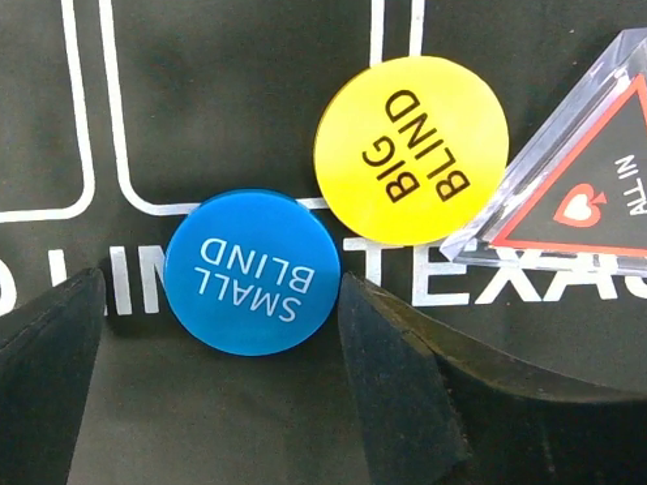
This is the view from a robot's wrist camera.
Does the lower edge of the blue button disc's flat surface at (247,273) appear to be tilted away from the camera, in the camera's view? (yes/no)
yes
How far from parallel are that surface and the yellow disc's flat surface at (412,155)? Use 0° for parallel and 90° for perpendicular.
1 deg
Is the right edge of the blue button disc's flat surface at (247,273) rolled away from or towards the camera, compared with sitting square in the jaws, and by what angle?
towards the camera by 3 deg
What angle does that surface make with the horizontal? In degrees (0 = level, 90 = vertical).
1 deg
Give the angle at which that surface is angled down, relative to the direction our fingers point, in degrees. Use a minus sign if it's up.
-34
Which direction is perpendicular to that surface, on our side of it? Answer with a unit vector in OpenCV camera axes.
x=0.13, y=0.31, z=-0.94
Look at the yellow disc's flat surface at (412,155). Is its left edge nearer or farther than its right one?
nearer
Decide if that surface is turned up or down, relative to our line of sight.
down
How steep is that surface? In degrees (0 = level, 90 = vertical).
1 deg
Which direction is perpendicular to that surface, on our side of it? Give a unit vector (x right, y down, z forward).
x=0.11, y=0.32, z=-0.94
